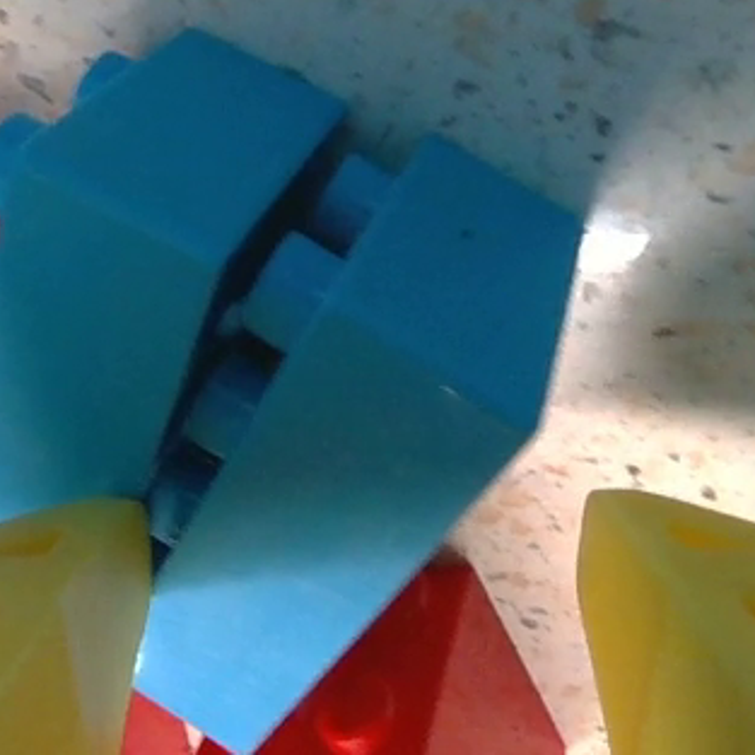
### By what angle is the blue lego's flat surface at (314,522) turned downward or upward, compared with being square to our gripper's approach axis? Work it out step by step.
Normal (right, down, forward): (-0.29, 0.61, -0.74)
Fingers: (-0.02, -0.61, 0.79)
Result: 2 degrees downward

